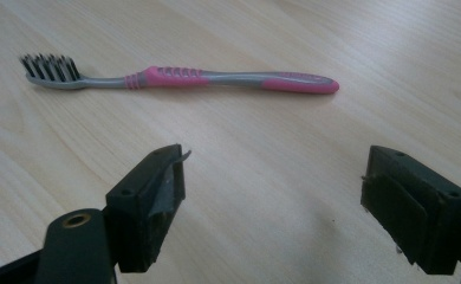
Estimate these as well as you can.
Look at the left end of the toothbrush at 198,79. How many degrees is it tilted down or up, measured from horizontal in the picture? 0°
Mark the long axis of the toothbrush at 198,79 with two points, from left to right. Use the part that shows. 23,78 and 339,81
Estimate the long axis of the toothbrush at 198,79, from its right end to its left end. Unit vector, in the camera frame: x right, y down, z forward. [-1.00, 0.00, 0.05]
